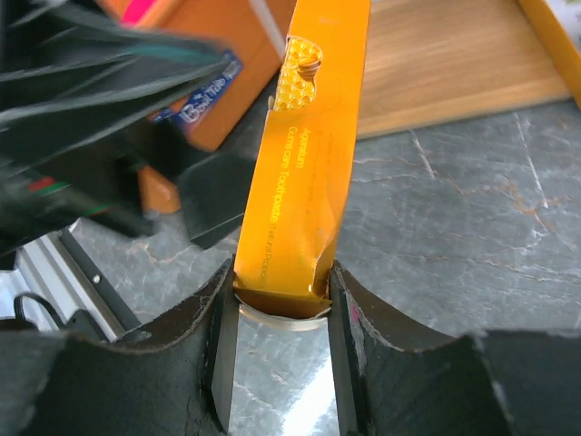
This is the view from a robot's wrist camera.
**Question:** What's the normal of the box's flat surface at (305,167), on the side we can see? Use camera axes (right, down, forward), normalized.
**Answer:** x=-0.01, y=-0.42, z=-0.91

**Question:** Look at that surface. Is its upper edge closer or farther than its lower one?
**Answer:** Farther.

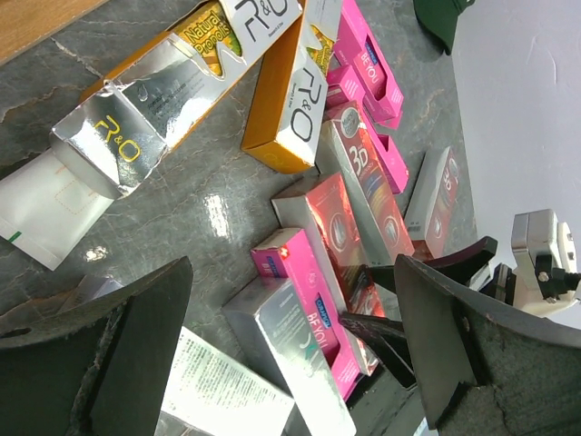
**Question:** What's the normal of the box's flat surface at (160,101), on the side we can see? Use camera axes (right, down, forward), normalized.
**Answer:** x=0.73, y=-0.04, z=-0.68

